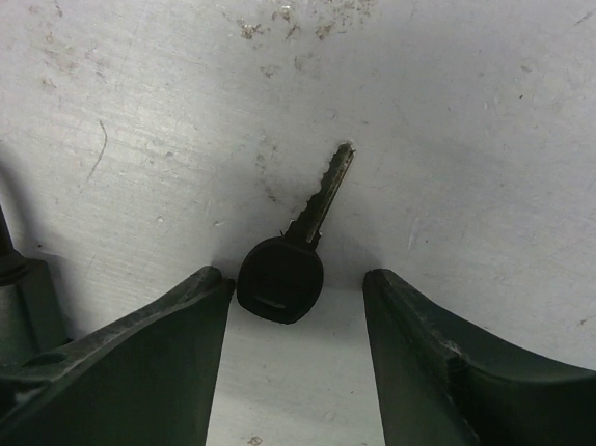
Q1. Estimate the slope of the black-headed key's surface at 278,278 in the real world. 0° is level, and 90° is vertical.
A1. 18 degrees

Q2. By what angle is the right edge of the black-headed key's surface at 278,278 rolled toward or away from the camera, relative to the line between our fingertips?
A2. away by 2 degrees

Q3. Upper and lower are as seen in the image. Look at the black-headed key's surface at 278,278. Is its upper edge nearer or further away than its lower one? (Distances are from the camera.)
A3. nearer

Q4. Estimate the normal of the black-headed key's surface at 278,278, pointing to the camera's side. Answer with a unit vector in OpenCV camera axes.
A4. x=0.02, y=0.11, z=-0.99

